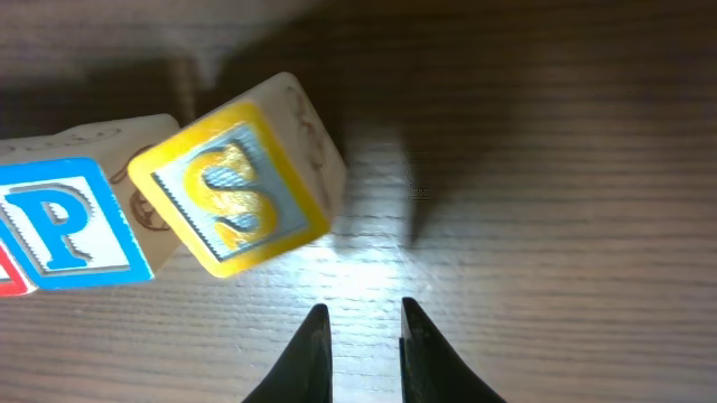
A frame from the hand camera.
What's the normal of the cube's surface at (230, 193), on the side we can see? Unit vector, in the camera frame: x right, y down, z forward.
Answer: [-0.04, 0.43, -0.90]
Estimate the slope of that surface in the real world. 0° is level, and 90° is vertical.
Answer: 2 degrees.
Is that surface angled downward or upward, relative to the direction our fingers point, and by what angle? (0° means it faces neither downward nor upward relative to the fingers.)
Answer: 1 degree down.
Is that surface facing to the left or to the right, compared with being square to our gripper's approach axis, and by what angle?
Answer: 3 degrees left.
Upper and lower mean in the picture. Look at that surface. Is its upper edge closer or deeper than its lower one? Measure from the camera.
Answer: Closer.
